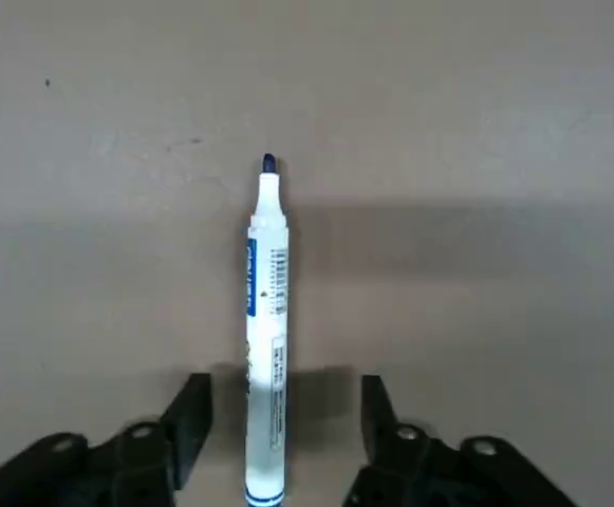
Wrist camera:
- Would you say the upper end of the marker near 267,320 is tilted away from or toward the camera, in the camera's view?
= toward
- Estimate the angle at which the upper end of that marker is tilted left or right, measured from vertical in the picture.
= 0°
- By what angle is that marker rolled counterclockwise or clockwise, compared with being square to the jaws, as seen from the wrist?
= clockwise by 1°
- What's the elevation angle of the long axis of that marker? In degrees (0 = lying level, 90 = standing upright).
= 0°
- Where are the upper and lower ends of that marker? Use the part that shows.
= 268,154 and 266,506
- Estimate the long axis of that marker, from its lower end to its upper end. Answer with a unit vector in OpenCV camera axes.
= [0.02, -0.99, -0.10]
